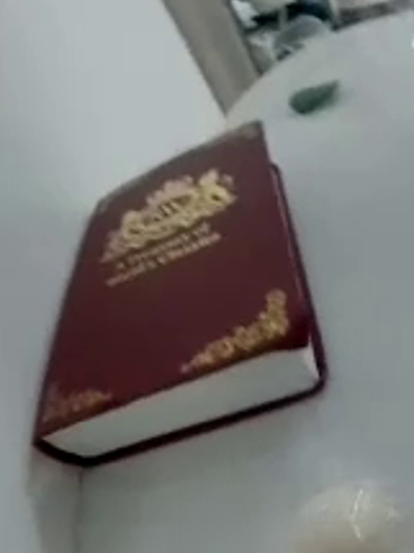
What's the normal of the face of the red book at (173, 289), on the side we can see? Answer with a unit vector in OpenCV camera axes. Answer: x=-0.47, y=-0.66, z=-0.58
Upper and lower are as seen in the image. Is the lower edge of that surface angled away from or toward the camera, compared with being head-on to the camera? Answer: Toward
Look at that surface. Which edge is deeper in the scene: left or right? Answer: Left
